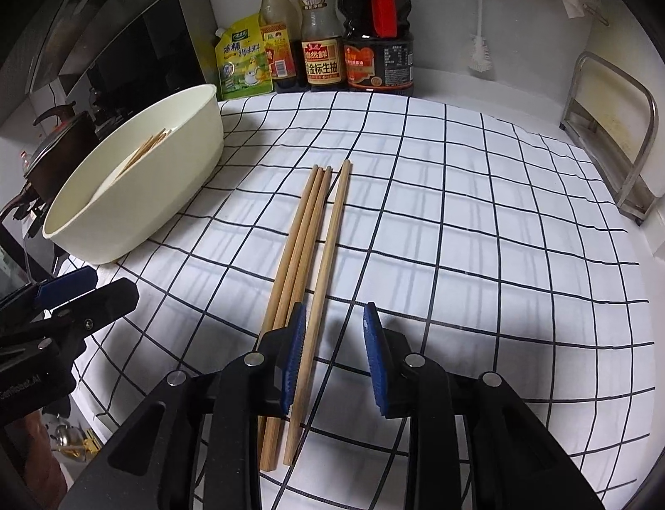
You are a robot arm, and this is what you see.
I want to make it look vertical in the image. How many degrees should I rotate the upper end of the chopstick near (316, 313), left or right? turn it 11° left
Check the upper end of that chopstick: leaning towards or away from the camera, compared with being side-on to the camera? away
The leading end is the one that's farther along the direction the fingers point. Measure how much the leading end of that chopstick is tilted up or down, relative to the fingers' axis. 42° up
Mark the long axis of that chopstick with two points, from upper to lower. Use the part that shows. (348, 160) and (286, 465)
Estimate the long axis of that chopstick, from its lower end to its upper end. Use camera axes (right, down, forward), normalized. x=0.16, y=-0.83, z=0.54
